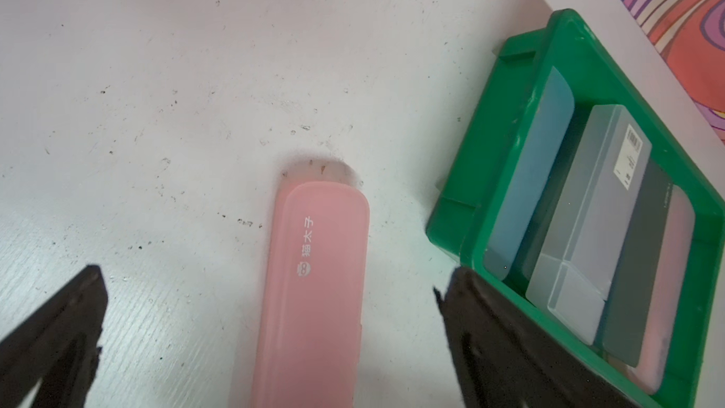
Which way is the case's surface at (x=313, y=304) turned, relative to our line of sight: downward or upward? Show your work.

Normal (right, down, forward): [0.62, 0.11, -0.78]
Result: downward

